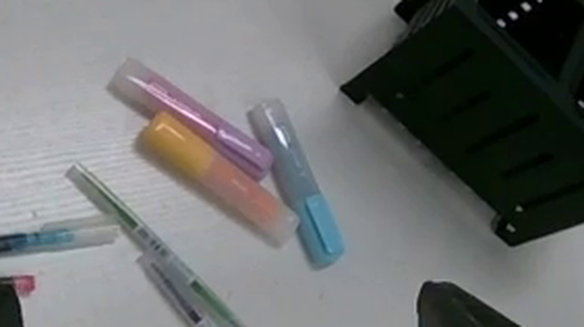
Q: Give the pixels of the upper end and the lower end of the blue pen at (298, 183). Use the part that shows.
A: (264, 101) and (332, 264)
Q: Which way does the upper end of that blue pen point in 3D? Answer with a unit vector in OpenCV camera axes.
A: x=-0.38, y=-0.90, z=0.23
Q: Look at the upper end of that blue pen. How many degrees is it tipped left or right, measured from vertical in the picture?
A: 23 degrees left
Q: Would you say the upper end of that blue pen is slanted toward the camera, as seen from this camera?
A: no
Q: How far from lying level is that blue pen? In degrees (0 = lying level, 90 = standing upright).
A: 4 degrees
